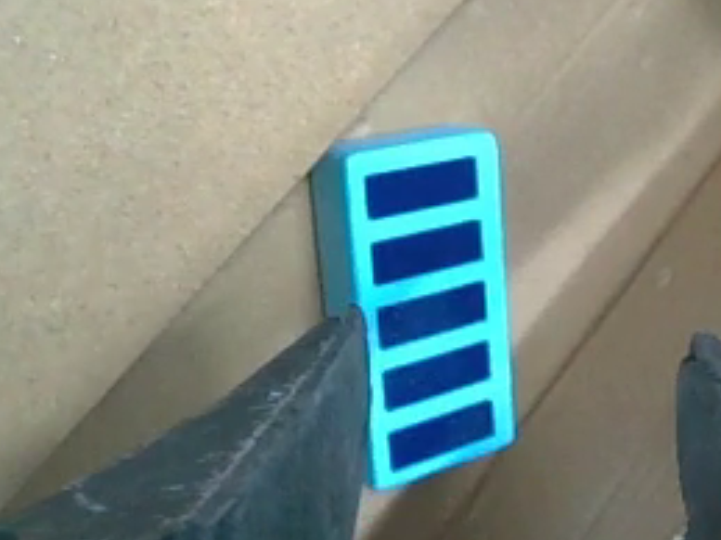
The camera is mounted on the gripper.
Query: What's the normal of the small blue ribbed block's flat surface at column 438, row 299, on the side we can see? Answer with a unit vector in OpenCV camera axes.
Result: (0.46, 0.20, -0.87)
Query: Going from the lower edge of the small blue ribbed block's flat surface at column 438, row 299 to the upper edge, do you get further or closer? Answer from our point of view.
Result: closer
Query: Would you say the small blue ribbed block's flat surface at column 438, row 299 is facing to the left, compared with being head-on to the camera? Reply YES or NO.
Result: NO
